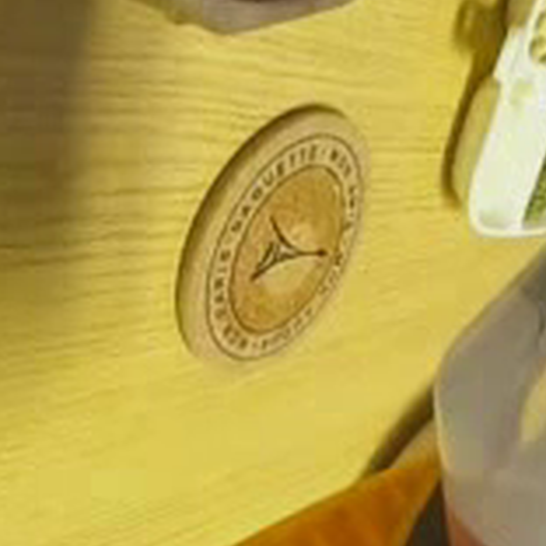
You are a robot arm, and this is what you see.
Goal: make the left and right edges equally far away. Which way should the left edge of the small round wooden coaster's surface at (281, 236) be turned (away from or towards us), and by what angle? Turn it away from us by 57°.
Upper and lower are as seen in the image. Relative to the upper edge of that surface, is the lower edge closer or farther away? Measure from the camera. Farther away.
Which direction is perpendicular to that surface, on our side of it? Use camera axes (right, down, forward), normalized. x=0.80, y=0.30, z=-0.51
